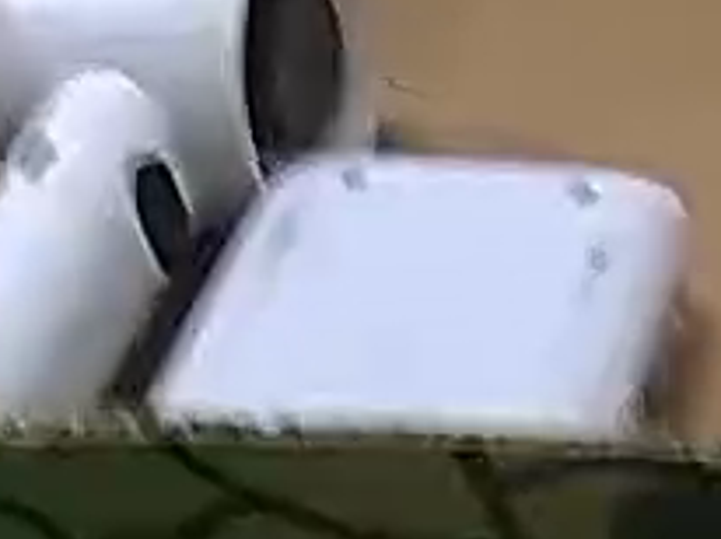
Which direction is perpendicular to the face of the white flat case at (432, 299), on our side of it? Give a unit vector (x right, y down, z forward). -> [-0.13, -0.75, -0.64]
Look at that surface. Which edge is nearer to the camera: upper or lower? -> The lower edge
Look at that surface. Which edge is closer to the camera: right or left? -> The right edge
